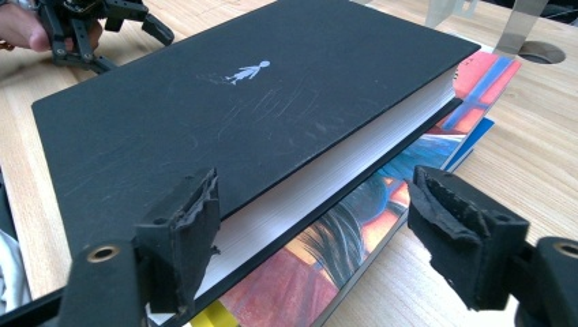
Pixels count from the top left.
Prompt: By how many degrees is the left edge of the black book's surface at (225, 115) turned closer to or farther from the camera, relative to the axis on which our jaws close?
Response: farther from the camera by 5 deg

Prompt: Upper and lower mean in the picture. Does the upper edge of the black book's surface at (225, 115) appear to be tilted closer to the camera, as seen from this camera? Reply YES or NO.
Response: NO

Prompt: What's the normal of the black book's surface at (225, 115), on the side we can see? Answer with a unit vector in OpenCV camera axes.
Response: (-0.07, -0.63, -0.77)

